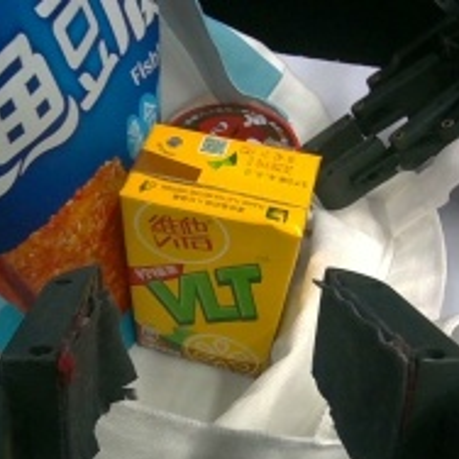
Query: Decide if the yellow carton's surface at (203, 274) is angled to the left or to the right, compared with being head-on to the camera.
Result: left
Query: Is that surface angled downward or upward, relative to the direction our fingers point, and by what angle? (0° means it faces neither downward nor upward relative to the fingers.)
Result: 36 deg down
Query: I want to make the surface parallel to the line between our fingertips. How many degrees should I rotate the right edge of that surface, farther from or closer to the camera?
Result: turn it 17 deg farther from the camera
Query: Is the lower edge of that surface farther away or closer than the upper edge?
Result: farther away
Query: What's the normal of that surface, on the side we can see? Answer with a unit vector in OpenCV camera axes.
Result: x=-0.22, y=0.70, z=-0.68
